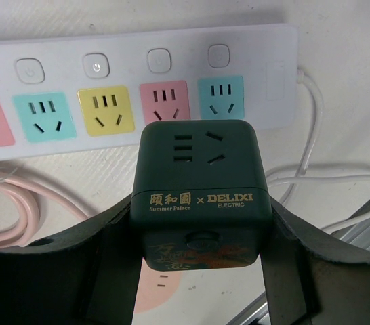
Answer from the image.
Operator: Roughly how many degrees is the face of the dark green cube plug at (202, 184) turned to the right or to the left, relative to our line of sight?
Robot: left by 1 deg
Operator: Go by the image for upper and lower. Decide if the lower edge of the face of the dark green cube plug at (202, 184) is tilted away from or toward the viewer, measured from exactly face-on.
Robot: toward
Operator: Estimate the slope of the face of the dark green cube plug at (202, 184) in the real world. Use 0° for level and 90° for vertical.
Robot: 62 deg
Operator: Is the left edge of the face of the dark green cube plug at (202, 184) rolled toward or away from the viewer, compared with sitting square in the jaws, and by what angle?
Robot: toward by 1 deg
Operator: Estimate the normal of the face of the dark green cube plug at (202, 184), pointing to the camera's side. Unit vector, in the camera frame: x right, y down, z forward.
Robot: [-0.07, -0.62, -0.79]
